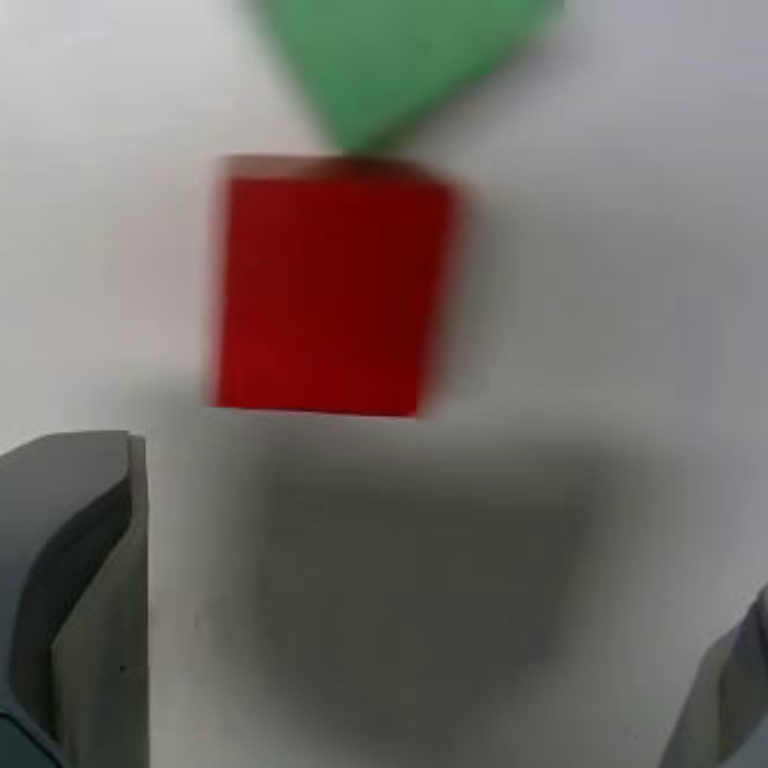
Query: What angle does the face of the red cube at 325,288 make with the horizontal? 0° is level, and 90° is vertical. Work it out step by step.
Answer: Normal (right, down, forward): x=0.16, y=0.28, z=-0.95
Up: x=0.12, y=0.32, z=-0.94
Result: 4°
